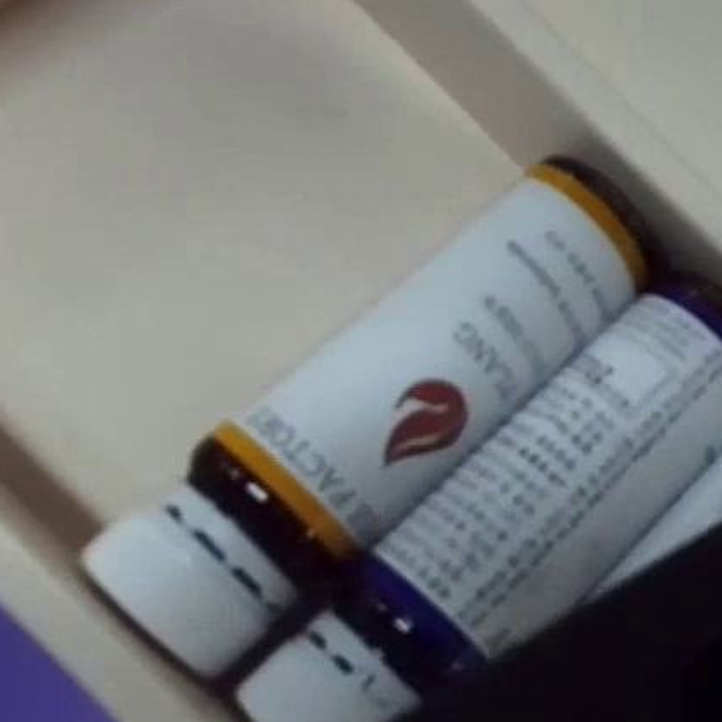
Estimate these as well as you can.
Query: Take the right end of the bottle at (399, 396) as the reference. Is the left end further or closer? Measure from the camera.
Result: closer
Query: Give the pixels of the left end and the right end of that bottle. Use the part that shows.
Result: (140, 626) and (622, 198)
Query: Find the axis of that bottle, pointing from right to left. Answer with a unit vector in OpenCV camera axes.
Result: (-0.73, 0.67, -0.16)
